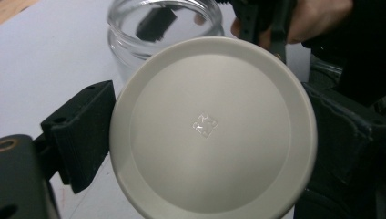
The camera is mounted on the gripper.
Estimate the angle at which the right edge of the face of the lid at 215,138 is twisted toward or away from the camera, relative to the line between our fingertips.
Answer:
7° toward
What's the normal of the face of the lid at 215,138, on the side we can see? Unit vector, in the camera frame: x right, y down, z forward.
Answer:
x=-0.12, y=-0.21, z=-0.97
